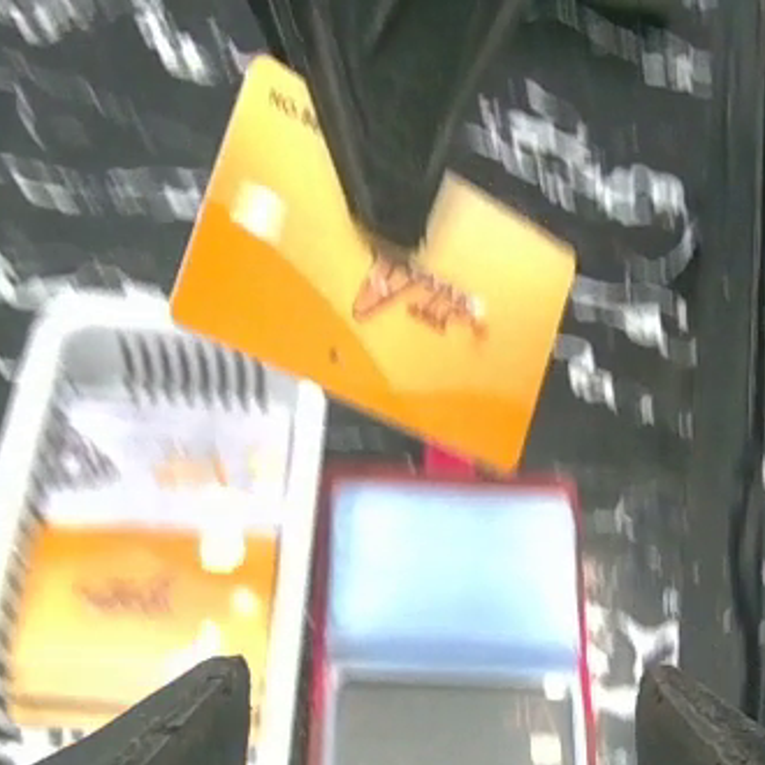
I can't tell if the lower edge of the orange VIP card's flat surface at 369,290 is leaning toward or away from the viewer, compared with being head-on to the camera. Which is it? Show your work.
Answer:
Normal (right, down, forward): (0.45, -0.08, -0.89)
Result: toward
